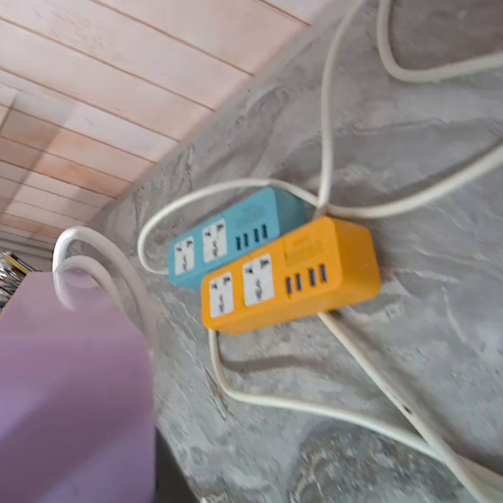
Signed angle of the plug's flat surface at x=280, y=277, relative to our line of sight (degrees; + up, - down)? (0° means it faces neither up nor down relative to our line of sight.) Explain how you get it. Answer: Normal (right, down, forward): (-0.79, -0.15, -0.60)
Result: 11
